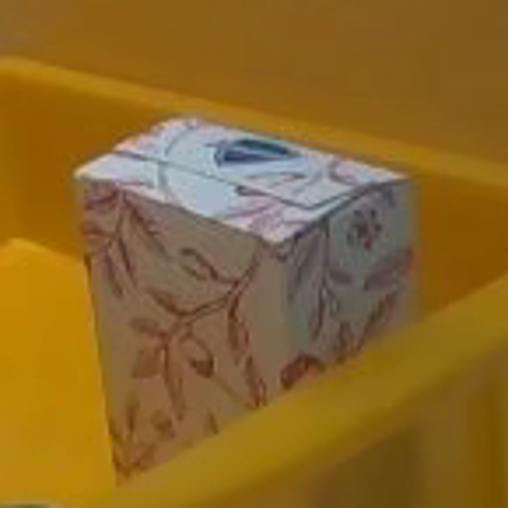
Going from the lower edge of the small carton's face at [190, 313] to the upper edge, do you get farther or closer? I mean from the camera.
Closer
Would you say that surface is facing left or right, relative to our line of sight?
Left
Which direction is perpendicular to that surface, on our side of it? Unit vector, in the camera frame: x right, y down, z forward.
(-0.71, 0.37, -0.60)
